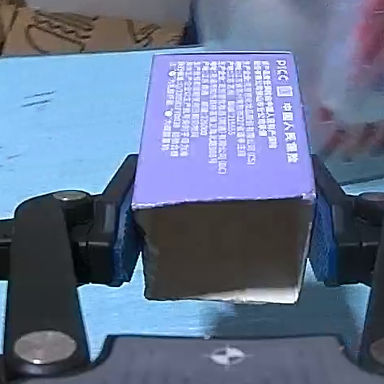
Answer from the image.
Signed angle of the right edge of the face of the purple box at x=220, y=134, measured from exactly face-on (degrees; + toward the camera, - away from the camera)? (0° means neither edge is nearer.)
1
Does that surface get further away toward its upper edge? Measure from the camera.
yes
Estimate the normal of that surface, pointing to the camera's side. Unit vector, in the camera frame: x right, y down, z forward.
[-0.04, -0.64, -0.77]
